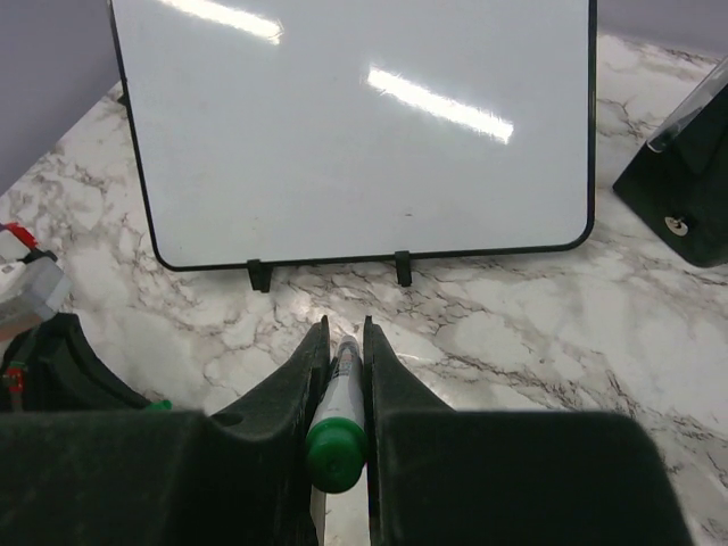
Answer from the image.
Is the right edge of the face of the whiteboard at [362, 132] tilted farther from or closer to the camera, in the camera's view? Closer to the camera.
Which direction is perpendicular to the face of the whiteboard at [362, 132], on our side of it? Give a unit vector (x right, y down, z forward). x=-0.20, y=0.23, z=-0.95
